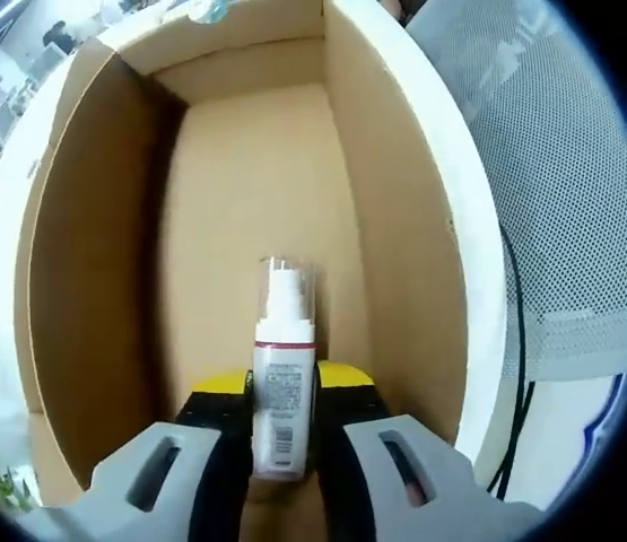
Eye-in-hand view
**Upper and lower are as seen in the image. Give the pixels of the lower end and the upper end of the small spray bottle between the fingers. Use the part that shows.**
<279, 480> and <288, 258>

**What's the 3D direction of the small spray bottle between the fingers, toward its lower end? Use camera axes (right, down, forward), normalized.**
x=0.00, y=0.97, z=-0.23

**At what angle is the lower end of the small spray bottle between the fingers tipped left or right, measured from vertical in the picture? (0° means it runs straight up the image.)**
left by 3°

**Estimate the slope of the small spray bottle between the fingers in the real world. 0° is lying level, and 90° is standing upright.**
6°

